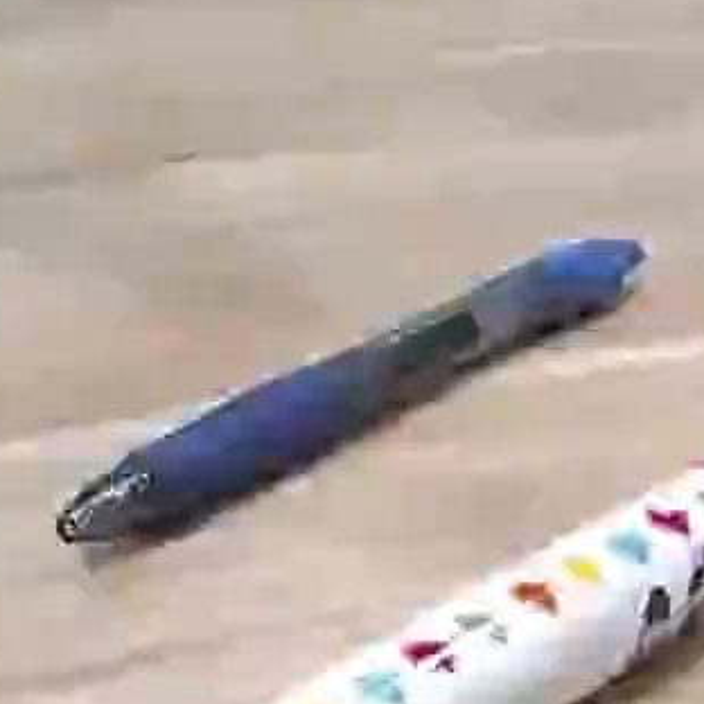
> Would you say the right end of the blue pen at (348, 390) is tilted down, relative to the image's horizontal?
No
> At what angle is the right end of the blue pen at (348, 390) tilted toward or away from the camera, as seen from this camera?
Away by 49 degrees
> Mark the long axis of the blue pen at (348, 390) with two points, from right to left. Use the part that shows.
(640, 246) and (64, 541)
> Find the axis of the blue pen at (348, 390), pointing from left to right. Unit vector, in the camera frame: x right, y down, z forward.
(0.60, -0.29, 0.75)
